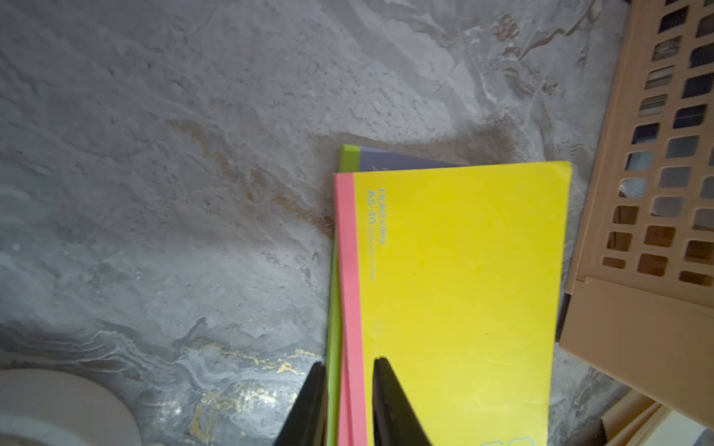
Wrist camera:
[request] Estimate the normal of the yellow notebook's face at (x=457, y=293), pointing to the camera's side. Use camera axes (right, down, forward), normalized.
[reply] (0.30, 0.12, -0.95)
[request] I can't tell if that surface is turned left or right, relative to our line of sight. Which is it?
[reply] Right.
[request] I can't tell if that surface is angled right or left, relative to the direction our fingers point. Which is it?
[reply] Right.
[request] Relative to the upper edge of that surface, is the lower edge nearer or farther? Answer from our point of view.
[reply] Farther.
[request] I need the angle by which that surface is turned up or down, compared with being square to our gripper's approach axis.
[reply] Up by 18°.
